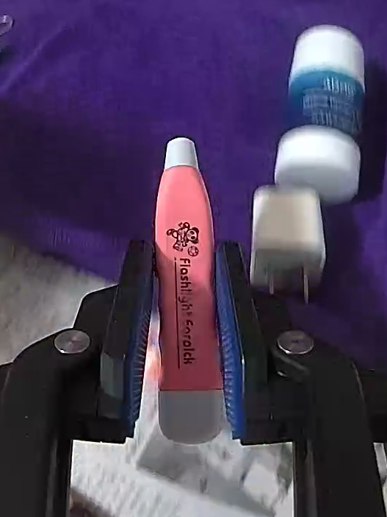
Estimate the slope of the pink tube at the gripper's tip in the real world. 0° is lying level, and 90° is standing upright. 4 degrees
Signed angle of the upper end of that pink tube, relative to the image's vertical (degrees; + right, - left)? -2
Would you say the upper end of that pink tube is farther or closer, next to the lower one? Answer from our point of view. farther
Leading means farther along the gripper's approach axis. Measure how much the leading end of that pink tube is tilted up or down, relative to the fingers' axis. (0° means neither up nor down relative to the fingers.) up by 46 degrees
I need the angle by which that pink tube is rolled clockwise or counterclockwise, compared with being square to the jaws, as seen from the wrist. counterclockwise by 3 degrees
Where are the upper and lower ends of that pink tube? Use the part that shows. (180, 138) and (193, 443)
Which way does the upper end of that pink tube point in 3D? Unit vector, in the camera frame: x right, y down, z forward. (-0.05, -0.97, 0.25)
